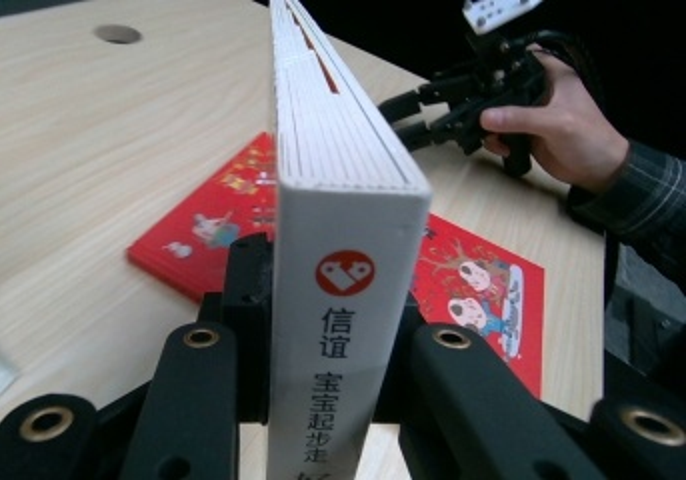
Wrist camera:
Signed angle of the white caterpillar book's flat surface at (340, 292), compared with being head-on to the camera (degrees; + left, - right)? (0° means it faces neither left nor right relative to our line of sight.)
-8

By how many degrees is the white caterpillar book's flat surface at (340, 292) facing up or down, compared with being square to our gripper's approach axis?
down by 15°

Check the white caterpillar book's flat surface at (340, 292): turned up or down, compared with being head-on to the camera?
down

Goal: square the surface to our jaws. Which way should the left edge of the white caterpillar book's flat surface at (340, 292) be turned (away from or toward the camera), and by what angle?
turn it toward the camera by 2°

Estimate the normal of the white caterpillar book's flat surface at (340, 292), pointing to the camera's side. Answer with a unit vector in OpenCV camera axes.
x=0.12, y=0.54, z=-0.83

